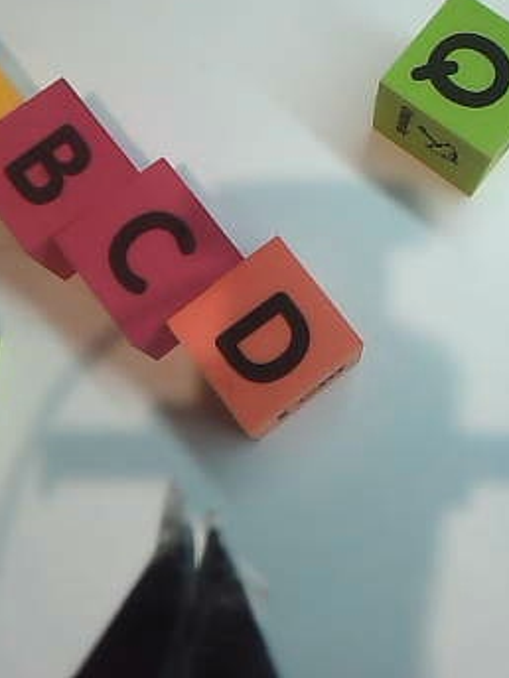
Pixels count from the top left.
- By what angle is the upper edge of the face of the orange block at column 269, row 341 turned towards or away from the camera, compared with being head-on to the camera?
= away by 7 deg
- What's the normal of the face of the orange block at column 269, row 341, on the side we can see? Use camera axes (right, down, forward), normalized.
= (-0.09, -0.13, -0.99)
